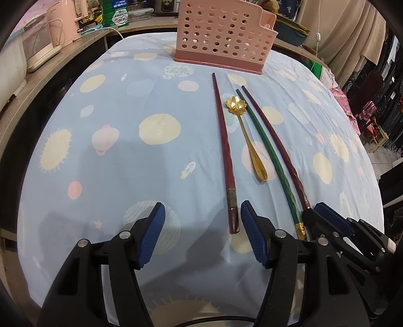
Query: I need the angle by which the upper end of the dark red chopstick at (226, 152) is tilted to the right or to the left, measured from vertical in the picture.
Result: left by 8°
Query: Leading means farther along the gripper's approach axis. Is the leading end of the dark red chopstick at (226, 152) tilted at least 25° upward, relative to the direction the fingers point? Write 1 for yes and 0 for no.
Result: 1
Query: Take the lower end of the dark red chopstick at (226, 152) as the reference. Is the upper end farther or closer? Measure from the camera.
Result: farther
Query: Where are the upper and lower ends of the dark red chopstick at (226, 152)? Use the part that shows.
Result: (213, 72) and (234, 233)
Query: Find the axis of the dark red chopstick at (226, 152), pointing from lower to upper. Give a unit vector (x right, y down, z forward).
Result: [-0.03, -0.88, 0.48]
